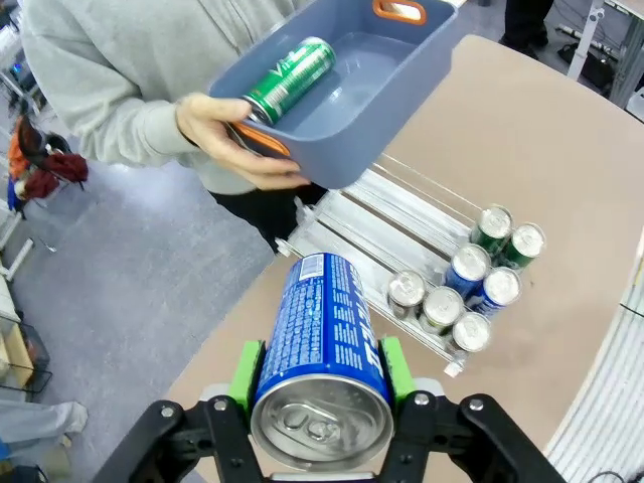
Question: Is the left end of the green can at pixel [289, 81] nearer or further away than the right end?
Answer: nearer

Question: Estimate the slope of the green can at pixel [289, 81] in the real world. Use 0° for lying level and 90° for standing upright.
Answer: 2 degrees

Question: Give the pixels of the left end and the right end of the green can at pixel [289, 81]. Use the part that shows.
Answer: [251, 119] and [328, 44]

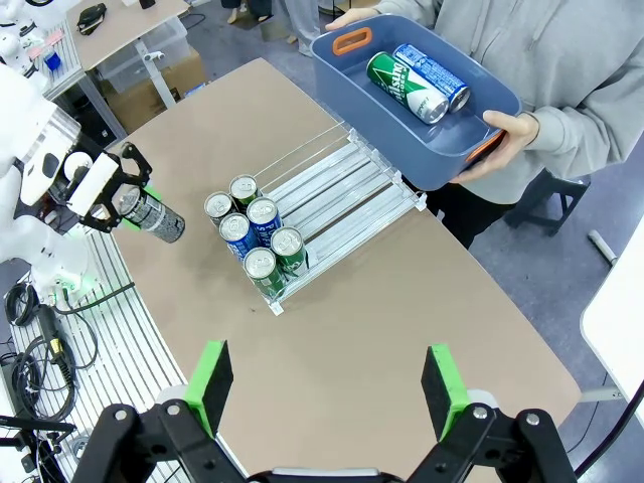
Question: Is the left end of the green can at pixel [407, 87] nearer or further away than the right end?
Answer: further away

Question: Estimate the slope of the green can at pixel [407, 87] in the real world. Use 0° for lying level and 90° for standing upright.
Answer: 3 degrees

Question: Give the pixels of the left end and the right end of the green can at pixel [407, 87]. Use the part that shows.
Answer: [370, 60] and [442, 116]

